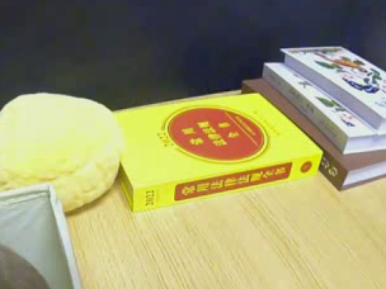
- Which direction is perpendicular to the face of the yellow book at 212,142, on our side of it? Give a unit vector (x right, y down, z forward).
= x=0.09, y=-0.80, z=-0.59
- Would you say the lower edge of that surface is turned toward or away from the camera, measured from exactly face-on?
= toward
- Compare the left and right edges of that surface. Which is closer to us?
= left
